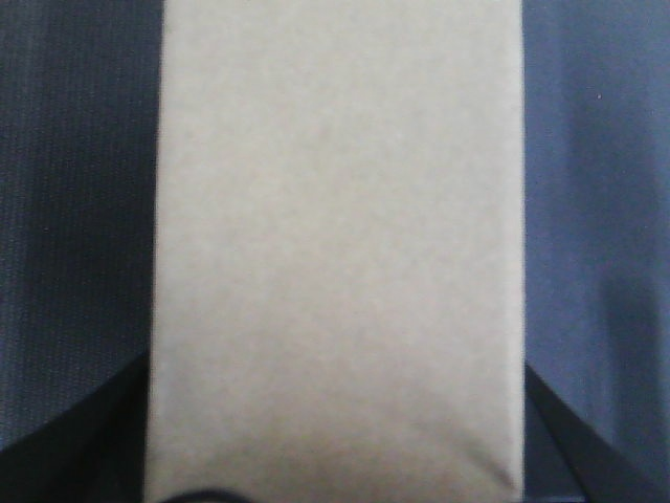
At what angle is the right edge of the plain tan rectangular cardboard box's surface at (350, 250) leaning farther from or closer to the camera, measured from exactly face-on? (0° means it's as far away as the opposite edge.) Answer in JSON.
{"direction": "farther", "degrees": 2}
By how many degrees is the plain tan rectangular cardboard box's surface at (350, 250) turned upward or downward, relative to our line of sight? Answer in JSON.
{"direction": "up", "degrees": 4}
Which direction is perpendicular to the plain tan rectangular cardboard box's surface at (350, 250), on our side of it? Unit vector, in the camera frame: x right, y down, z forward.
x=0.01, y=-0.06, z=-1.00
